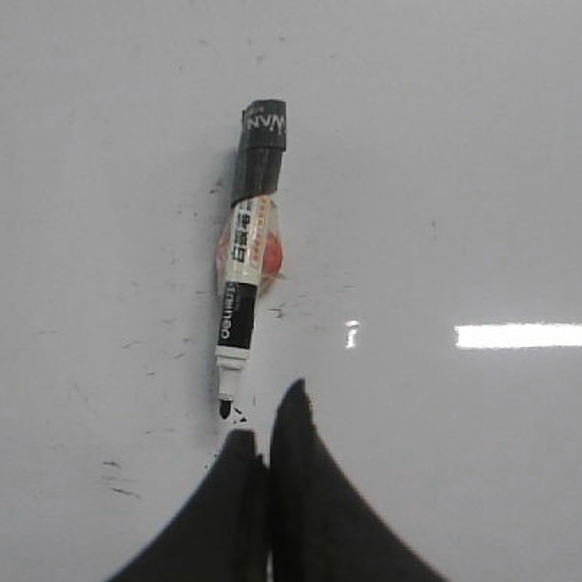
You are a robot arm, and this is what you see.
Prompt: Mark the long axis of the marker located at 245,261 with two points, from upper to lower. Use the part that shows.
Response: 268,98 and 222,417

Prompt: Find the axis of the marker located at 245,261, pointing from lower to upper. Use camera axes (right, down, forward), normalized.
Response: (0.14, -0.99, 0.07)

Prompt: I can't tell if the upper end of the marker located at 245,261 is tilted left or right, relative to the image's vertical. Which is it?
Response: right

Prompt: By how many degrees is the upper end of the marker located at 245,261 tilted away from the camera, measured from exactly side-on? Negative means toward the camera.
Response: 6

